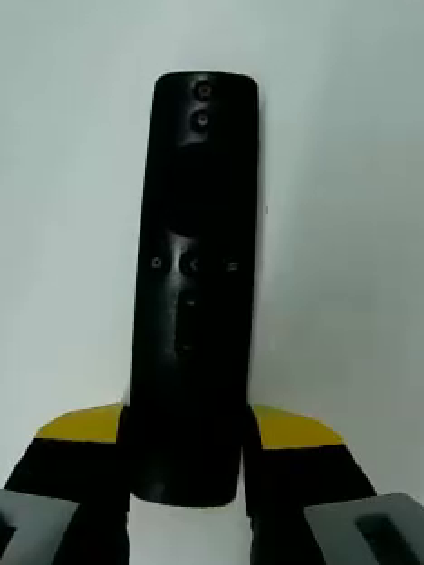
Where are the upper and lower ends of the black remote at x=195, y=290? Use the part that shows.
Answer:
x=210, y=71 and x=179, y=506
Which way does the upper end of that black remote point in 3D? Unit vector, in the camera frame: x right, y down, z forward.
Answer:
[0.07, -1.00, -0.02]
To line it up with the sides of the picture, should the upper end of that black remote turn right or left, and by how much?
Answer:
Turn it 4° left.
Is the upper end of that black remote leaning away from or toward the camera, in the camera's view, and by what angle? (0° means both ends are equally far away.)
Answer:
3° toward.
